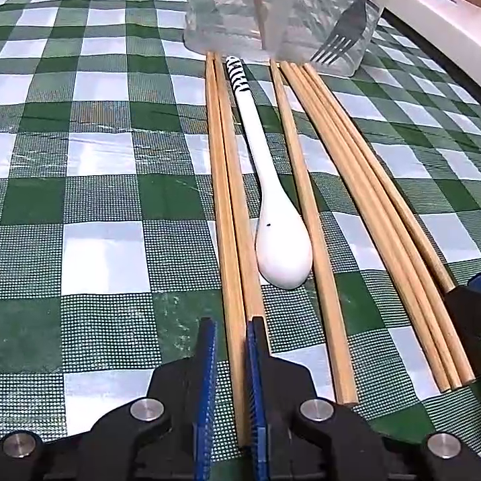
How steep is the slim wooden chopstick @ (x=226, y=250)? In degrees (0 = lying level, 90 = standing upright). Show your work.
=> Ends: lower (x=246, y=446); upper (x=208, y=53)
Axis, upper to lower (right, down, forward): (0.10, 0.77, -0.63)
Up: (0.23, -0.64, -0.74)
Result: 0 deg.
